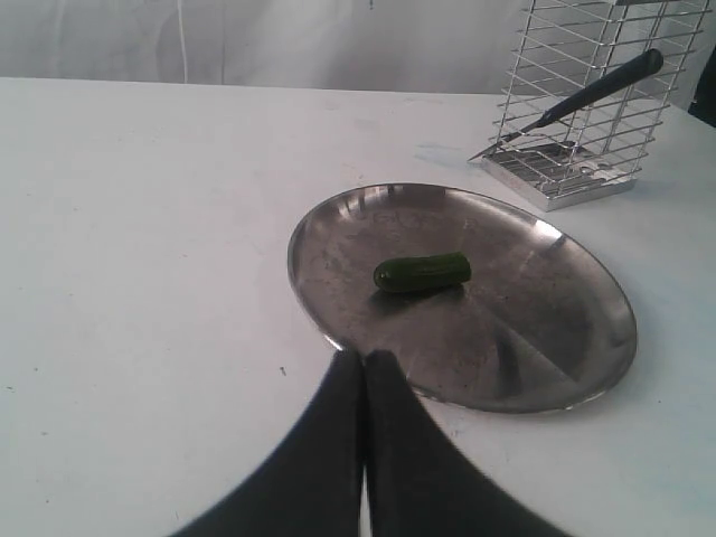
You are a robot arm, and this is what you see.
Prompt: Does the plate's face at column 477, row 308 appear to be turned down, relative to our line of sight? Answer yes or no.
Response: No.

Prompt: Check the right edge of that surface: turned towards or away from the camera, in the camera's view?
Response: Away.

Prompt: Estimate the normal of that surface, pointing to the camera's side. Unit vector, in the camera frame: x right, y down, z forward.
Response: [0.14, -0.78, -0.61]

